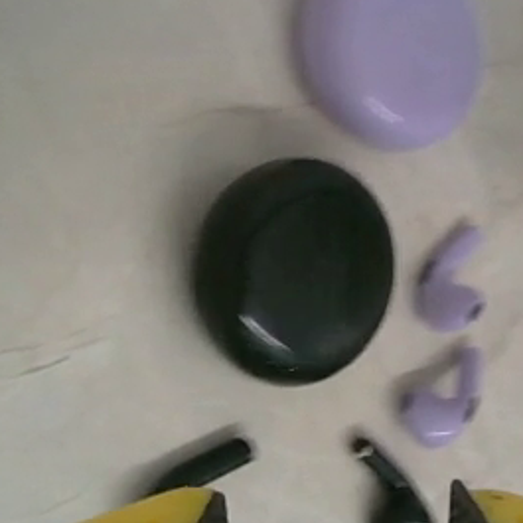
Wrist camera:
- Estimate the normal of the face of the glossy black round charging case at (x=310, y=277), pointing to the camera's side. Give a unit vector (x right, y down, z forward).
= x=0.55, y=0.06, z=-0.83
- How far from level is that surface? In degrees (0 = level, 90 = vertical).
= 2°
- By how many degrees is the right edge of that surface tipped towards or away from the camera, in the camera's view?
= Away by 37°
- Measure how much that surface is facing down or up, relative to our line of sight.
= Down by 6°
